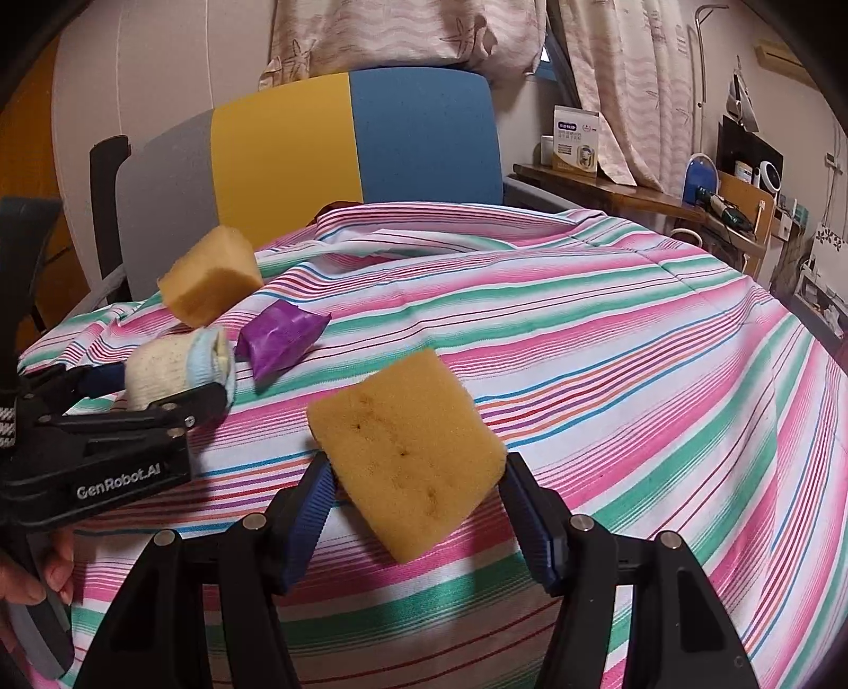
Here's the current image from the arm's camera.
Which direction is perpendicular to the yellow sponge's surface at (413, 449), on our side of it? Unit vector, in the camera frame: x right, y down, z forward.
x=-0.05, y=-0.56, z=-0.83
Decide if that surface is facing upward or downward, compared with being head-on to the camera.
upward
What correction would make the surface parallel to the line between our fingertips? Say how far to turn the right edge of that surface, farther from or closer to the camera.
turn it 4 degrees farther from the camera
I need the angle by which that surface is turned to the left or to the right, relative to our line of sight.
5 degrees to the left
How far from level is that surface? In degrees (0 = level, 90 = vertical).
19 degrees
